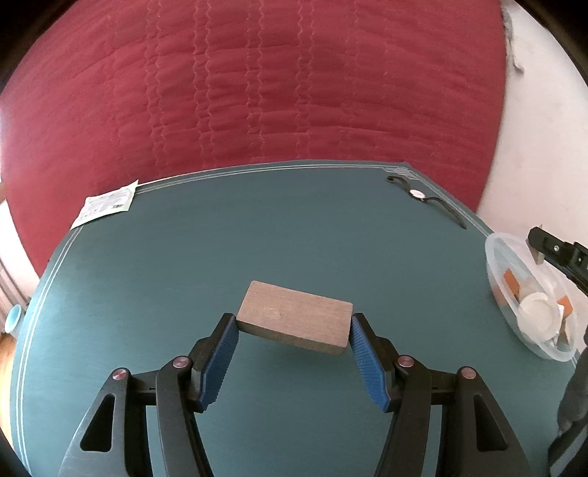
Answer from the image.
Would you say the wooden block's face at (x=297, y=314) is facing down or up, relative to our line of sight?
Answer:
Up.
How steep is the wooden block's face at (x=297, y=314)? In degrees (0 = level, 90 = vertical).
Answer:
9°.
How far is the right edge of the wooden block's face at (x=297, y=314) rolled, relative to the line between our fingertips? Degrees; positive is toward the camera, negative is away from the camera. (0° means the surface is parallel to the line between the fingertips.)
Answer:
1
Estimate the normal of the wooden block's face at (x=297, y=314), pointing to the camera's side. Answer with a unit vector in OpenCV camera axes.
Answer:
[-0.02, -0.68, -0.73]
